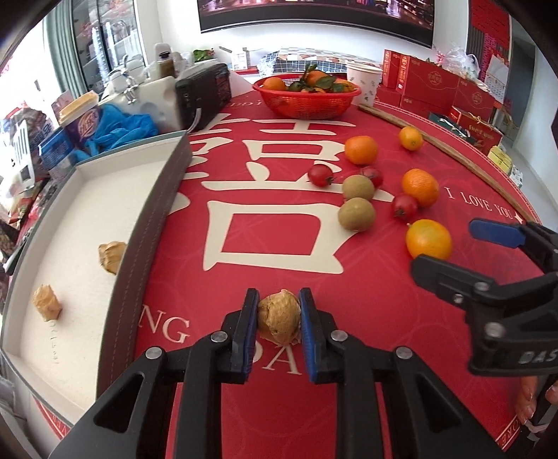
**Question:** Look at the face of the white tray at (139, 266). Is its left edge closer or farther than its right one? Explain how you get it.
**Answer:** Normal (right, down, forward): (1.00, -0.01, 0.05)
Result: Closer.

